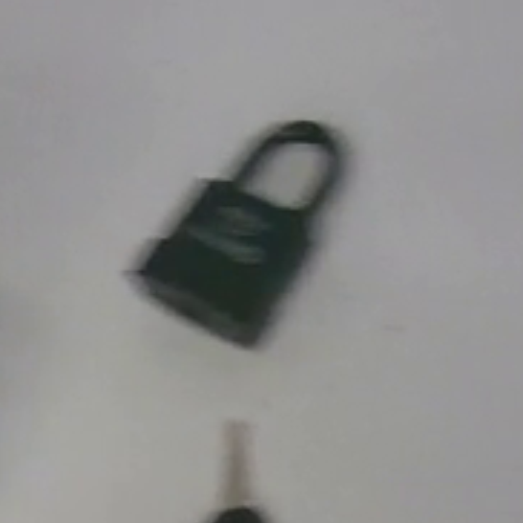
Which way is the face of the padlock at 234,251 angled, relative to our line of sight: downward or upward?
up

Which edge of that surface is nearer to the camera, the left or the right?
right

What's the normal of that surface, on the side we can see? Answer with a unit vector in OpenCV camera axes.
[-0.30, -0.49, -0.82]

